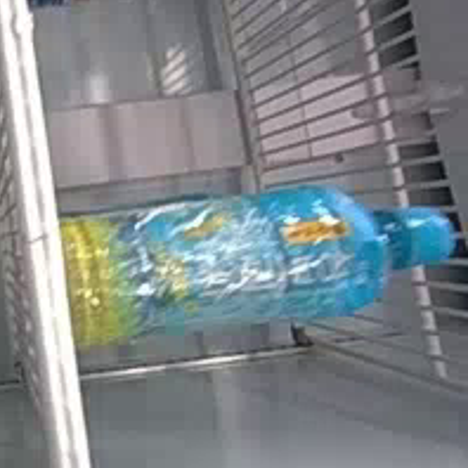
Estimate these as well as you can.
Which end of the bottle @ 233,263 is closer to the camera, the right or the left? left
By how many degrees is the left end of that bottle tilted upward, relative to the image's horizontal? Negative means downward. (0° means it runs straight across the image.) -6
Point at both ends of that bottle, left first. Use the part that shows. 67,280 and 455,240
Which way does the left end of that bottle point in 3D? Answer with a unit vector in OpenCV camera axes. (-0.88, 0.12, -0.45)
